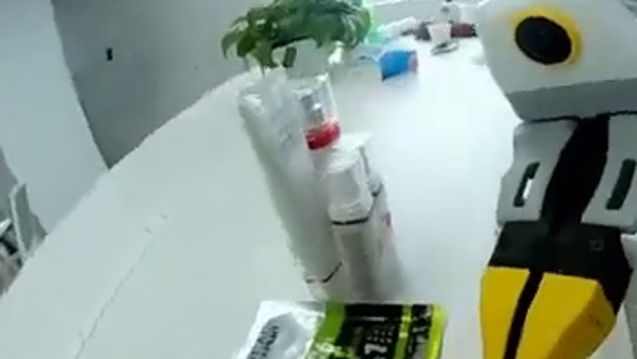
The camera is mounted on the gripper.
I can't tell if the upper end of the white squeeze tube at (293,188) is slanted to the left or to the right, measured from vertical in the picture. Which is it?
Left

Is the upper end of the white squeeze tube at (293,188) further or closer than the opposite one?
Closer

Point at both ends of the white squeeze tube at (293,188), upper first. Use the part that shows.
(257,74) and (337,301)

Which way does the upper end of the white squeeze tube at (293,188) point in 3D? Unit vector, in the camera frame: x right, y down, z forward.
(-0.29, -0.87, -0.39)

